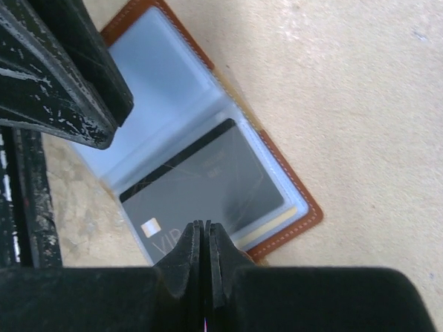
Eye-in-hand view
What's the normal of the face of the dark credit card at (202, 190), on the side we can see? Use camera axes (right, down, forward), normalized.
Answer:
x=-0.27, y=0.05, z=-0.96
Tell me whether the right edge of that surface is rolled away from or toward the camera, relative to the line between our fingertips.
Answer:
toward
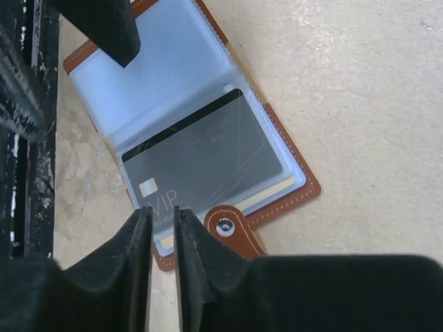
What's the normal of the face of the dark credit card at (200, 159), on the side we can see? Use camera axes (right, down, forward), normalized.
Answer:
x=-0.26, y=-0.08, z=-0.96
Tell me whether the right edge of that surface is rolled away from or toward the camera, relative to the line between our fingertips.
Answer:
toward
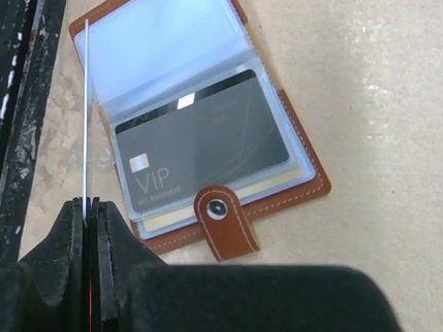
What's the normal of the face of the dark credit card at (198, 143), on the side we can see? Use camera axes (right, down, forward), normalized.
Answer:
x=-0.25, y=-0.20, z=-0.95
